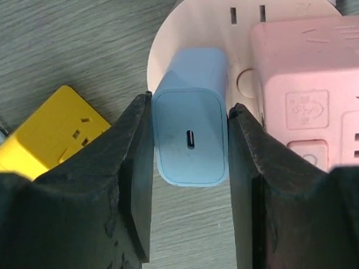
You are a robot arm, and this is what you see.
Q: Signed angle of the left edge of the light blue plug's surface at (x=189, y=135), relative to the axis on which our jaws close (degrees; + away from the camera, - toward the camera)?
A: 6
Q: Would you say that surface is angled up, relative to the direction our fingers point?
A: Yes
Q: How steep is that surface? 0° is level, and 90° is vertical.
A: 5 deg
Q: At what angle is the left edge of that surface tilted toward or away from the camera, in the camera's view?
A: 9 deg away
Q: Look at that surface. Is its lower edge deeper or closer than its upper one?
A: Deeper
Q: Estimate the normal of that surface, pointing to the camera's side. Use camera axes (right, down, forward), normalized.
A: [-0.16, 0.45, -0.88]
